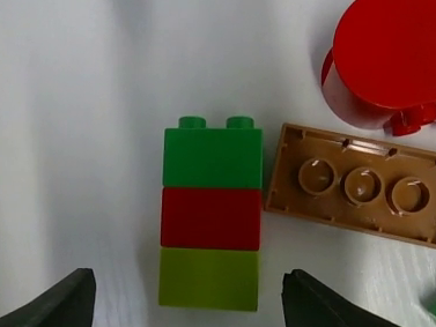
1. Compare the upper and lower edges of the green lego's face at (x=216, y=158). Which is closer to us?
the lower edge
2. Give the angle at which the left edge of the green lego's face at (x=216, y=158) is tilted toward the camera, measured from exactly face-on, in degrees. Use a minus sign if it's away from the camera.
-5
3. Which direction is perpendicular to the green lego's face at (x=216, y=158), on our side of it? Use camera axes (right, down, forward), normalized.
(-0.09, -0.18, -0.98)
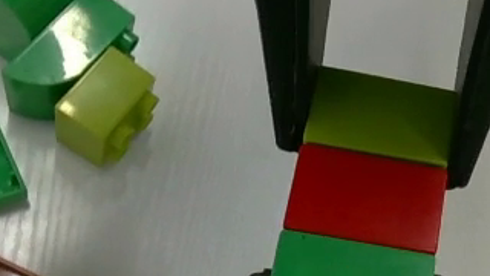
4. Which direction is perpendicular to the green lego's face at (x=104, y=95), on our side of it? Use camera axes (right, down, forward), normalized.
(0.24, -0.34, -0.91)
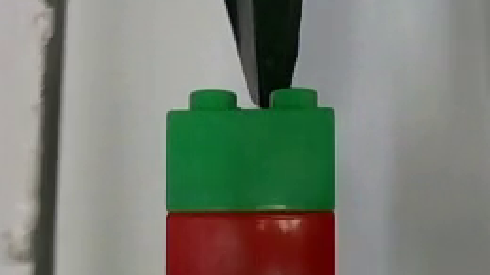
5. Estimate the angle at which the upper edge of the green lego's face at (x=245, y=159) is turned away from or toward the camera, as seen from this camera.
away from the camera by 7°
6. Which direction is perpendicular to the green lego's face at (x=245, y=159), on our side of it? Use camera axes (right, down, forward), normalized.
(-0.07, -0.16, -0.98)
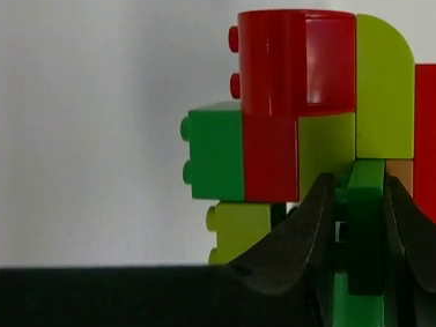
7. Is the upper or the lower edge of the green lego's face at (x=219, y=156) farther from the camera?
the lower edge
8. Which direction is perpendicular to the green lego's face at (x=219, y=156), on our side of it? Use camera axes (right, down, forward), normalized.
(-0.46, 0.21, -0.86)
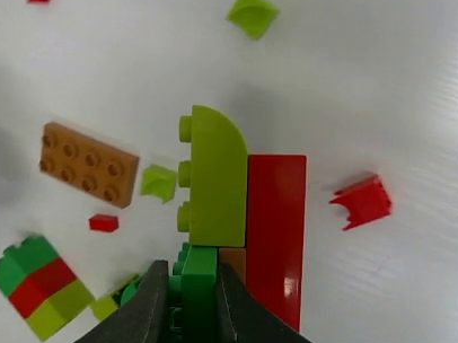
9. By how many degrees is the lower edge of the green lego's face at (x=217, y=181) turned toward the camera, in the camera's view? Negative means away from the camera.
-2
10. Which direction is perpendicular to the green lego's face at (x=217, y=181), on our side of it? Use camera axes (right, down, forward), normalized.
(0.01, 0.02, -1.00)
